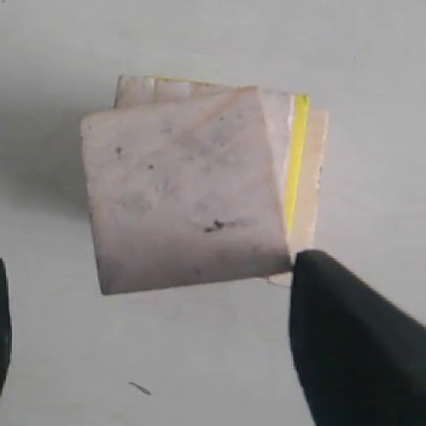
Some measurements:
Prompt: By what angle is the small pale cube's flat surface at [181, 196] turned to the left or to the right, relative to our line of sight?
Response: 6° left

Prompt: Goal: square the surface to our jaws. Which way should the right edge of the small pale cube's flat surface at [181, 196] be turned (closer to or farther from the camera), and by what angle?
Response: Turn it 11° farther from the camera

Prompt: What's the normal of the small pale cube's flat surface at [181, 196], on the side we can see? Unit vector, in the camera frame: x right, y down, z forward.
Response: x=-0.06, y=0.04, z=-1.00

